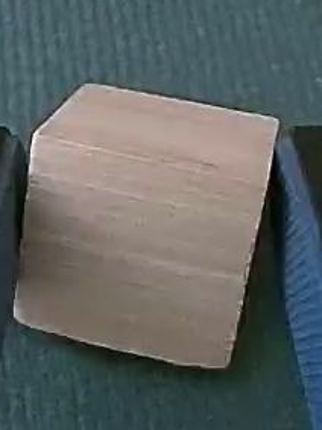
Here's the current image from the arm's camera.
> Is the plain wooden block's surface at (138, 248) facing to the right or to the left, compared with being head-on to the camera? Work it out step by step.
Normal (right, down, forward): x=-0.18, y=0.36, z=-0.92
Result: left
